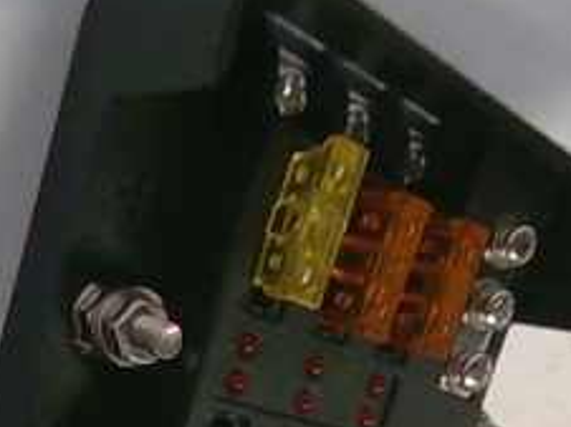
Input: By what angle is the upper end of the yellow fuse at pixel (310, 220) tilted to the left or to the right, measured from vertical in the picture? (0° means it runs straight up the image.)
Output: To the right by 21°
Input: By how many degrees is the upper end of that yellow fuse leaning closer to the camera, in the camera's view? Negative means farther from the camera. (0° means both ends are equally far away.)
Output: -8
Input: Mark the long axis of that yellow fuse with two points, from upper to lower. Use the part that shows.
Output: (343, 136) and (279, 300)
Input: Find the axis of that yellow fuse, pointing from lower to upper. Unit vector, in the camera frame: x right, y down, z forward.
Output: [0.38, -0.92, 0.14]
